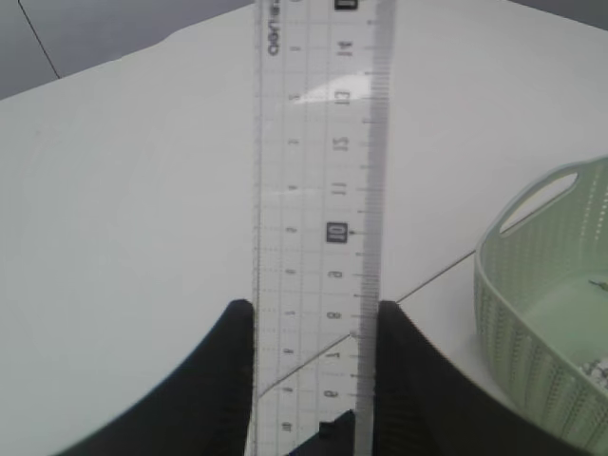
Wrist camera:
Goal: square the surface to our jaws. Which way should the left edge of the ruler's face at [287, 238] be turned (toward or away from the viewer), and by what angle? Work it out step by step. Normal (right, down, forward): [-0.11, 0.20, -0.97]
Line between the fingertips: [1.00, 0.01, 0.00]
Result: Turn it 6° toward the viewer
